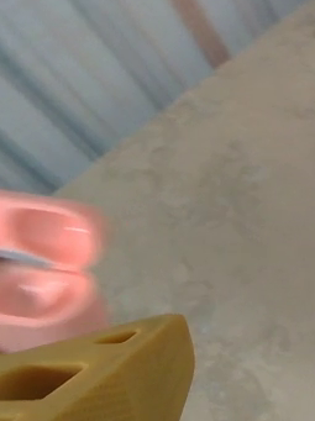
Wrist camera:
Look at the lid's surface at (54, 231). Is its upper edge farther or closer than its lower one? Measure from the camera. Closer.
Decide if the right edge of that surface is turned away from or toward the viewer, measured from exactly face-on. Toward.
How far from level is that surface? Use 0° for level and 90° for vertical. 50 degrees.
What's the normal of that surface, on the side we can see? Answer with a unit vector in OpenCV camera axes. (-0.41, 0.21, -0.89)
